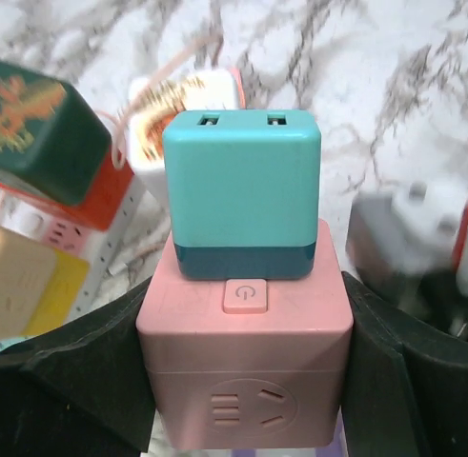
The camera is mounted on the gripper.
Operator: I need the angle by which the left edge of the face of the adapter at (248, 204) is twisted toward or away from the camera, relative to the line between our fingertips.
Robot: toward the camera by 1 degree
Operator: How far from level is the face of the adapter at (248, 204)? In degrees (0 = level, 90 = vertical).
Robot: 45 degrees
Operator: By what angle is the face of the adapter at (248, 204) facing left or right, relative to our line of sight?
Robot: left by 2 degrees
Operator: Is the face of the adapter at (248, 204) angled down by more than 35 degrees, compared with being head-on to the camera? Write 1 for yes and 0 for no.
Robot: 0
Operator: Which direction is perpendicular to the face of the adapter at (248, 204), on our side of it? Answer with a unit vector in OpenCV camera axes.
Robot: x=-0.06, y=0.49, z=-0.87
